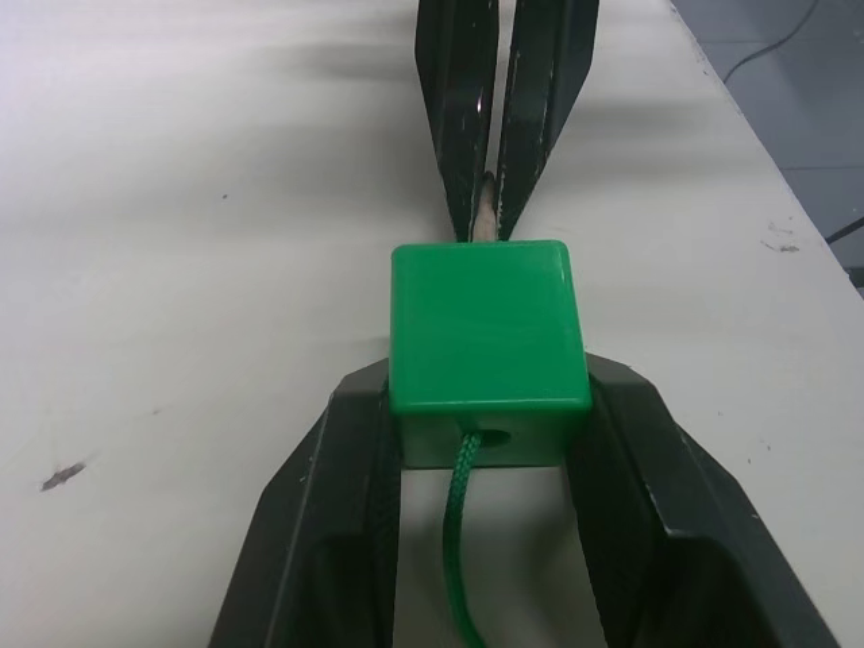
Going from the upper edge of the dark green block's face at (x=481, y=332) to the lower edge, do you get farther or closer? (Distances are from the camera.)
closer
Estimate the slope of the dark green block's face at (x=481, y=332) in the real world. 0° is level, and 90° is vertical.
3°
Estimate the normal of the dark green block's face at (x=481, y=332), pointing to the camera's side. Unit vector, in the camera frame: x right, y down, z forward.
[-0.05, -0.50, -0.87]
